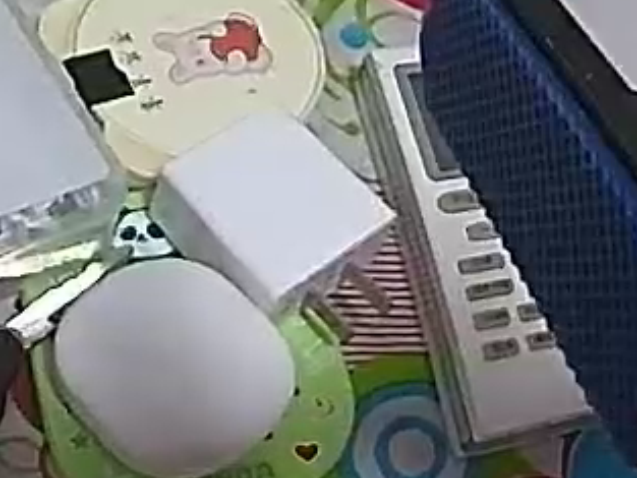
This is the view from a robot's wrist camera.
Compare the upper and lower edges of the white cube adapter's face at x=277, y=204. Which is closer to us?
the lower edge
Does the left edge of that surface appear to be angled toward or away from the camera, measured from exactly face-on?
toward the camera
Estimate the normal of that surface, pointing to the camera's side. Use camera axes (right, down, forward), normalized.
(0.21, -0.50, -0.84)
